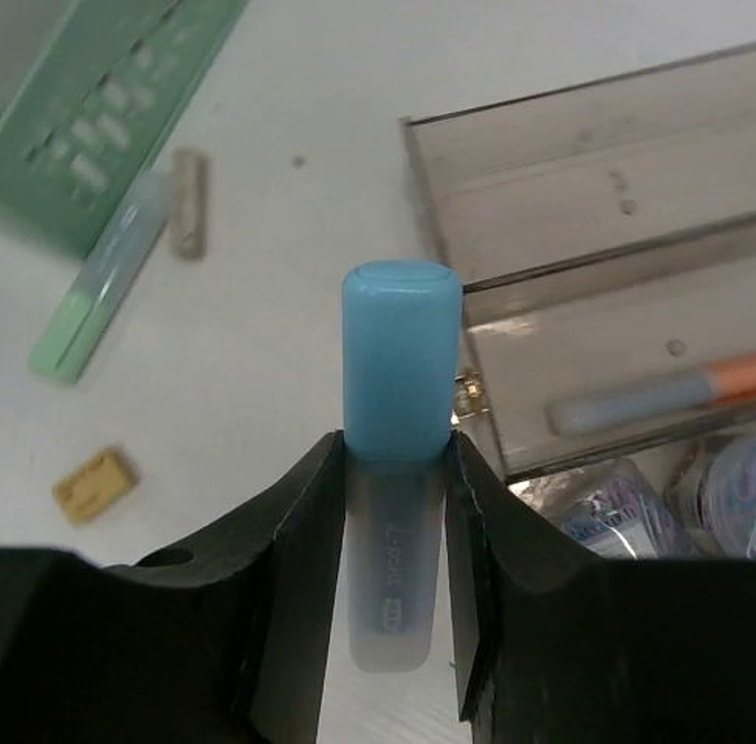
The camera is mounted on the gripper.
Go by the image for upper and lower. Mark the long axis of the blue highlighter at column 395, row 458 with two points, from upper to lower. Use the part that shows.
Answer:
column 402, row 261 and column 388, row 671
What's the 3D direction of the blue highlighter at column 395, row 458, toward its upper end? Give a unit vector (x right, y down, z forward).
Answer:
(0.02, -0.92, -0.40)
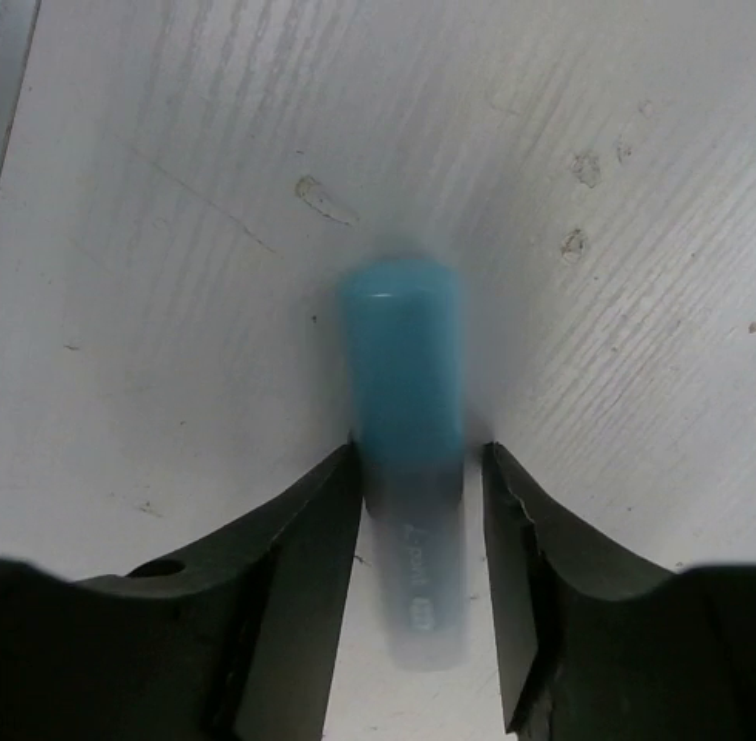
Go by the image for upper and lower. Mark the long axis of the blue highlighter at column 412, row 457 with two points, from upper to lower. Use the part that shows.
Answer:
column 398, row 259 and column 429, row 669
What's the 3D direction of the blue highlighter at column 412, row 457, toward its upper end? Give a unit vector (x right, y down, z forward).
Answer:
(-0.09, -0.88, -0.47)
